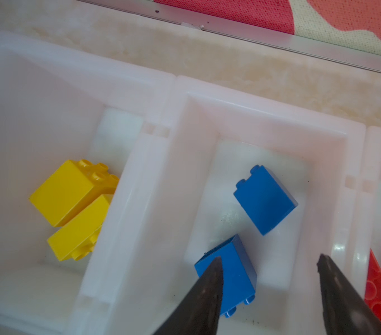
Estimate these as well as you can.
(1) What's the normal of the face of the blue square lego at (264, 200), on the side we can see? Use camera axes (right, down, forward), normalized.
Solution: (-0.40, -0.17, -0.90)
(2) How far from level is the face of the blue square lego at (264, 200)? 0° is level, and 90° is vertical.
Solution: 3°.
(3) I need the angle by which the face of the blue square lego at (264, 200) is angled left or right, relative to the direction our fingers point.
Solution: 2° left.
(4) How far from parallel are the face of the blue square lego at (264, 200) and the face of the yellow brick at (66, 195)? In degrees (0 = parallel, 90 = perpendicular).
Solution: 3°.
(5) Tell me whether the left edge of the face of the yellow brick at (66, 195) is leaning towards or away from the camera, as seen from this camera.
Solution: Away.
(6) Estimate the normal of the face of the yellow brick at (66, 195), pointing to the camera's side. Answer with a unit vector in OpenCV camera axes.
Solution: (-0.35, -0.16, -0.92)
